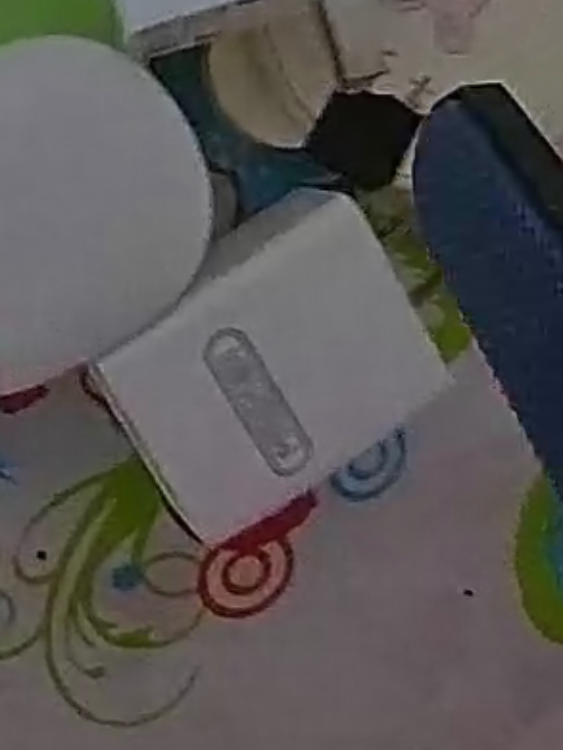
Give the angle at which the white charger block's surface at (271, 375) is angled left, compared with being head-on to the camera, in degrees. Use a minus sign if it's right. -22
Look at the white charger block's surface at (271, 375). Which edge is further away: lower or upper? the lower edge
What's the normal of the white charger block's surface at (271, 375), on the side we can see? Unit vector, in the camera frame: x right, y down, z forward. [0.37, 0.20, -0.91]
